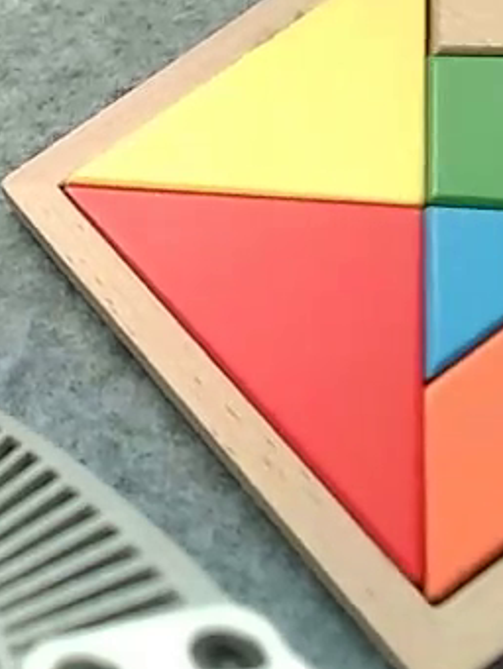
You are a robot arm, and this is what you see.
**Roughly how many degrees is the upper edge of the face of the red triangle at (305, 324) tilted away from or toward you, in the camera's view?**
22° away from me

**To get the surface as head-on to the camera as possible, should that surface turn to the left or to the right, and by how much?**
Turn it 5° to the left

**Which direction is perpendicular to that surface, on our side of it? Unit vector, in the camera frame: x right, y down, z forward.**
[0.04, -0.37, -0.93]

